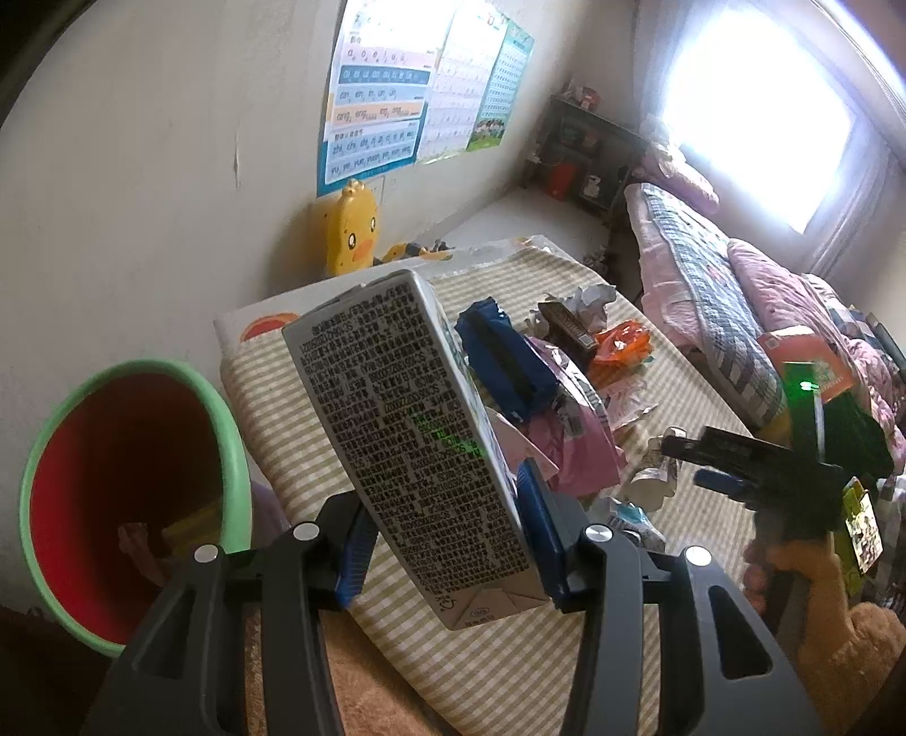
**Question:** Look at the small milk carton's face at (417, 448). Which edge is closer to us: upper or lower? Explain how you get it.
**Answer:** Normal (right, down, forward): (-0.03, 0.15, -0.99)
Result: Upper

